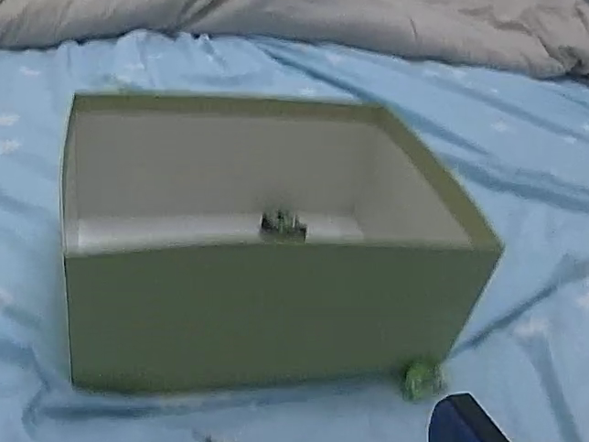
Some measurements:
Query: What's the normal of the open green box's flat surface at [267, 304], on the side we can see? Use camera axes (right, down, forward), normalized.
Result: x=0.29, y=0.55, z=-0.79
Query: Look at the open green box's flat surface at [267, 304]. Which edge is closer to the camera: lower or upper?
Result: Upper
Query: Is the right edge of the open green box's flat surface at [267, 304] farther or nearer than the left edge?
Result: Farther
